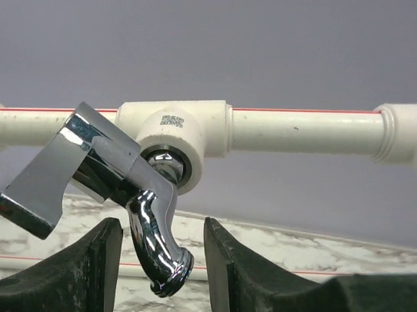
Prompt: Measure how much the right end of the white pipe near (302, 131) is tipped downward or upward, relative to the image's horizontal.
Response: 1° down.

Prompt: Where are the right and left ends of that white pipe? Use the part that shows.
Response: (384, 133) and (232, 131)

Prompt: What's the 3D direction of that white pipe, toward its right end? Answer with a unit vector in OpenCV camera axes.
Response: x=1.00, y=0.02, z=0.01

